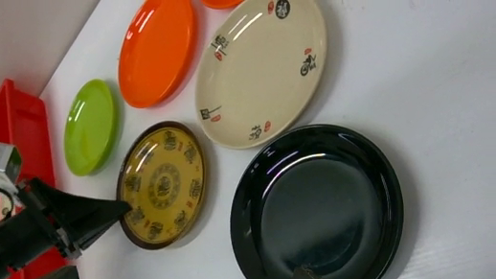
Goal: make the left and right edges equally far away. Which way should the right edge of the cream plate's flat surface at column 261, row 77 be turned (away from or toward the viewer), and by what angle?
turn it away from the viewer by 39°

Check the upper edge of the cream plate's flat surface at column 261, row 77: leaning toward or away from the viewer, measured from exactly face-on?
away from the viewer

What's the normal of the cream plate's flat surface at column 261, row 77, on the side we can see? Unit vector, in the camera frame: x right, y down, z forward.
(-0.61, -0.25, -0.75)

